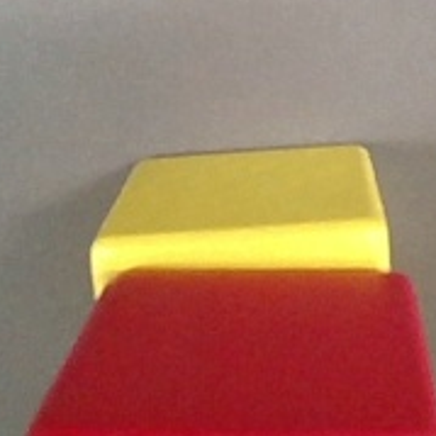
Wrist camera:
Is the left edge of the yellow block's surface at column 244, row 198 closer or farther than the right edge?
farther

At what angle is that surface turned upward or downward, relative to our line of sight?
up by 72°

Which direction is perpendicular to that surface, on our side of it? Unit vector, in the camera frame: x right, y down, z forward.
[-0.10, -0.94, -0.33]

